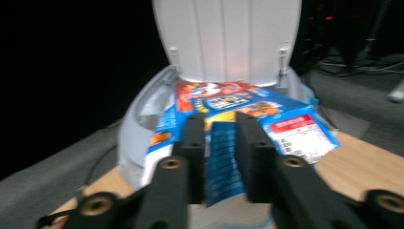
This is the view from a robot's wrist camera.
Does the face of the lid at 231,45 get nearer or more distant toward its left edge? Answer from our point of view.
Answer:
more distant
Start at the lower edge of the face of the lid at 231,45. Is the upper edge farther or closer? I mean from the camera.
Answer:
closer
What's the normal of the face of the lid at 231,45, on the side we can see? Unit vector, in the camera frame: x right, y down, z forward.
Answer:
(-0.36, 0.56, -0.75)
